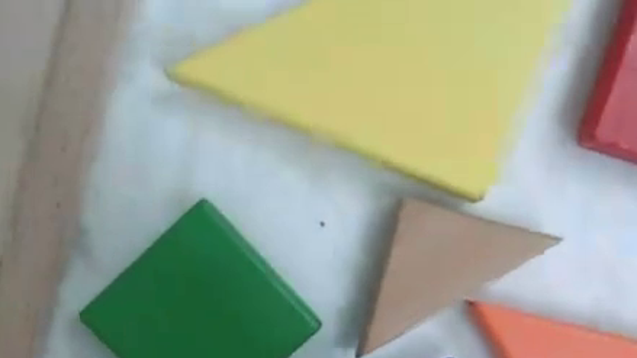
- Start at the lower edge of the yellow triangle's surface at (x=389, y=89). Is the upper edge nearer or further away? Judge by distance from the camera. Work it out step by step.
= Normal (right, down, forward): [0.02, -0.11, -0.99]
Result: further away
